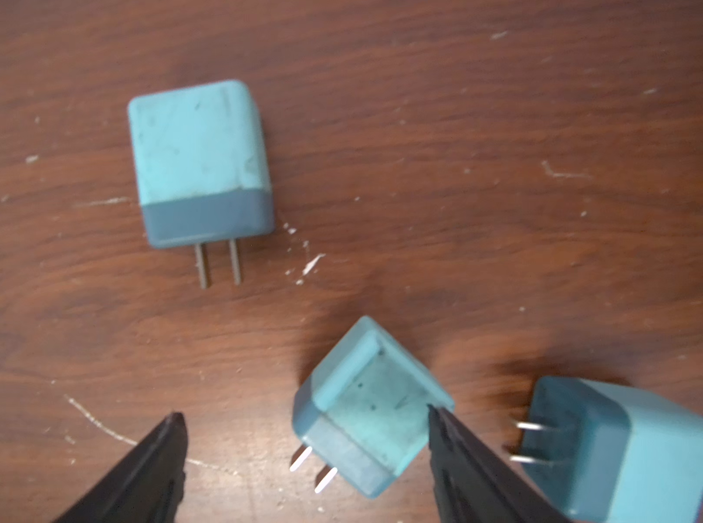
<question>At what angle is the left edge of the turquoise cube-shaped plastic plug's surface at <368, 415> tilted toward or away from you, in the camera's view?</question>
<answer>toward me by 14°</answer>
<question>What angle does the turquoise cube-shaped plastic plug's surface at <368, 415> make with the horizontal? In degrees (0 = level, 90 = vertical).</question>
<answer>3°</answer>
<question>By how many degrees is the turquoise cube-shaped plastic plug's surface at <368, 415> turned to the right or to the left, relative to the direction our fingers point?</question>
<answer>to the left by 1°</answer>
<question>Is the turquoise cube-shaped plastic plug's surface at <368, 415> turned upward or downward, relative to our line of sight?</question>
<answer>downward</answer>
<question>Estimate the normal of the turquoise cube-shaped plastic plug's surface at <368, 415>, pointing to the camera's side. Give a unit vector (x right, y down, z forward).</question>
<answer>(0.18, 0.07, -0.98)</answer>
